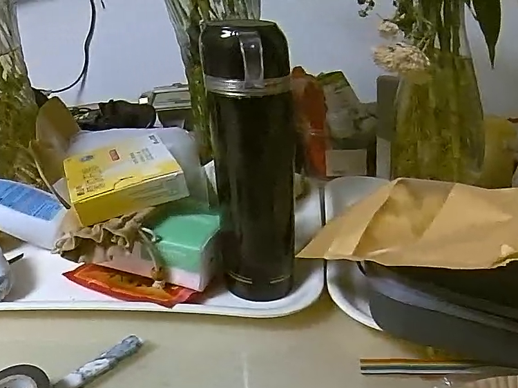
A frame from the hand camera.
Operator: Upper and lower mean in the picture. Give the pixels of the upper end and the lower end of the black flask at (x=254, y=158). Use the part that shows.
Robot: (x=239, y=19) and (x=259, y=300)
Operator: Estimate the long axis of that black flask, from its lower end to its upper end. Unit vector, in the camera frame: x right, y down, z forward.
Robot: (-0.01, -0.89, -0.47)
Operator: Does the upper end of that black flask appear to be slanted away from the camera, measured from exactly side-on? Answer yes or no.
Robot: no
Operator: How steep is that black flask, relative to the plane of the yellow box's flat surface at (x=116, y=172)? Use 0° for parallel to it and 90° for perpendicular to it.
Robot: 85°
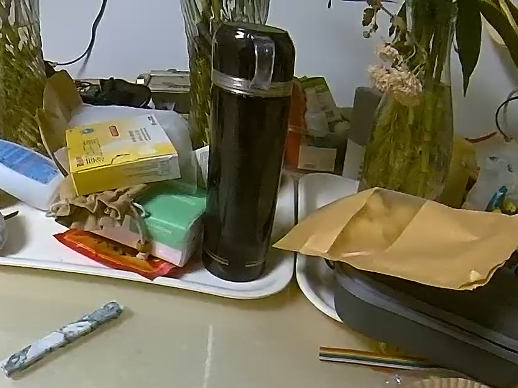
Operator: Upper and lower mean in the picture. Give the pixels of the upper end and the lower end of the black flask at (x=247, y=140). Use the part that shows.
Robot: (x=256, y=2) and (x=229, y=281)
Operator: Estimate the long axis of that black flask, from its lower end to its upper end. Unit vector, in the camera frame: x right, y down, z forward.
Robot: (0.15, -0.84, -0.52)
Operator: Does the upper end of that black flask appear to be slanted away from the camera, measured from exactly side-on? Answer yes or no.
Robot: no
